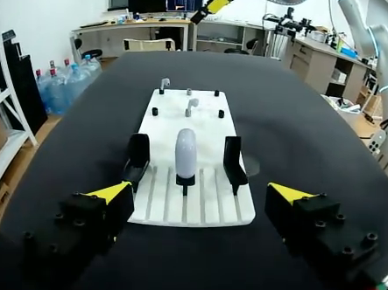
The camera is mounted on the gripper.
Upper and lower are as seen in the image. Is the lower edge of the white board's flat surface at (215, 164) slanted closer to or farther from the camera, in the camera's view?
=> closer
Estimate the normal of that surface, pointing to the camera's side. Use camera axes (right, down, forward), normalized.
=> x=0.05, y=-0.73, z=-0.69
